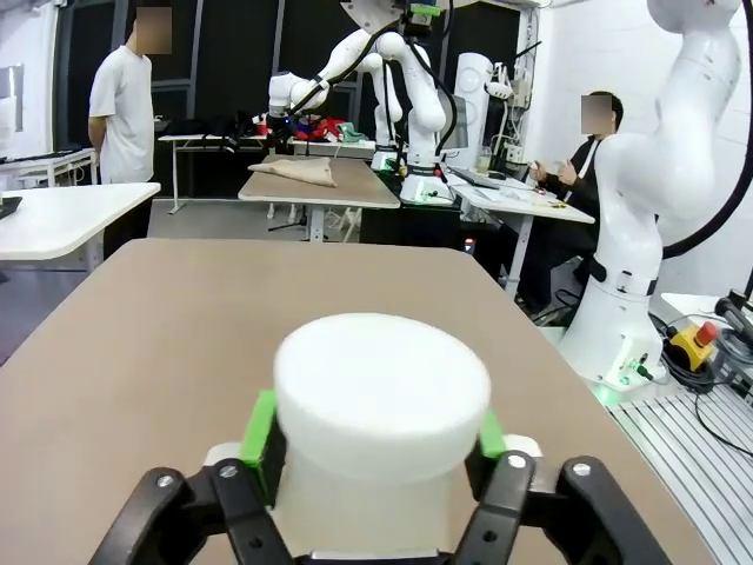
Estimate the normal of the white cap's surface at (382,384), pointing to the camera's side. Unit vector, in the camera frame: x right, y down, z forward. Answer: [0.06, -0.89, -0.44]
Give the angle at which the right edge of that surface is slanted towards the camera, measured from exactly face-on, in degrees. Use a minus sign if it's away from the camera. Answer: -6
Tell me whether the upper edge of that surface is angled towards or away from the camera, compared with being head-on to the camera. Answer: away
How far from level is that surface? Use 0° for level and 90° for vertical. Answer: 4 degrees
